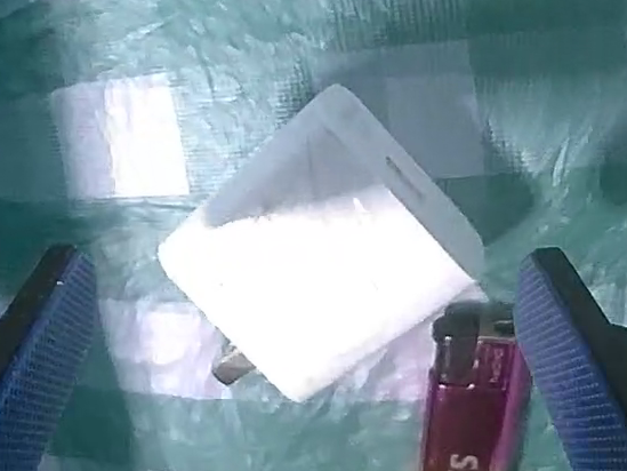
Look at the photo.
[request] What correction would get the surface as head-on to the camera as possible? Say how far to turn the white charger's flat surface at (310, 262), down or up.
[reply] turn it 24 deg up
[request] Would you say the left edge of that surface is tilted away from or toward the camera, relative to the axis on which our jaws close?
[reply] away from the camera
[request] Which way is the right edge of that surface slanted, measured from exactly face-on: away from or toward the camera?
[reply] toward the camera
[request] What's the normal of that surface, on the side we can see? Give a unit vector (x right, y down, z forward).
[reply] x=-0.24, y=0.36, z=-0.90
